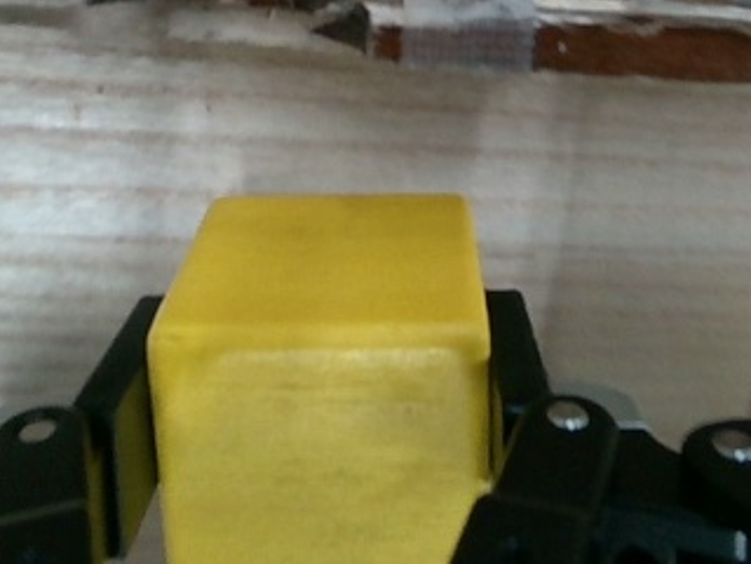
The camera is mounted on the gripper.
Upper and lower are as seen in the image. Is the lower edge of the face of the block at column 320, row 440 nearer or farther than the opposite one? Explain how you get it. Normal (right, down, forward): x=0.02, y=0.47, z=-0.88
Result: Farther.
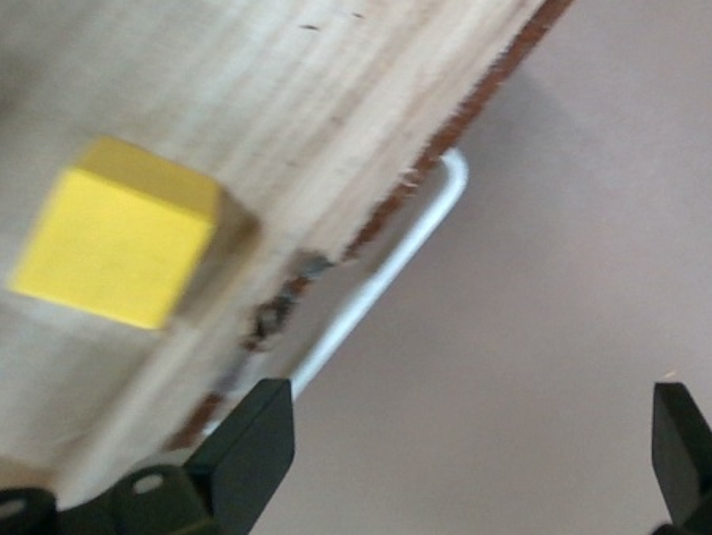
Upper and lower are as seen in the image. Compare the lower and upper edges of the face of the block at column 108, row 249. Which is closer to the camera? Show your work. Normal (right, down, forward): x=0.11, y=0.36, z=-0.92
Result: Upper.
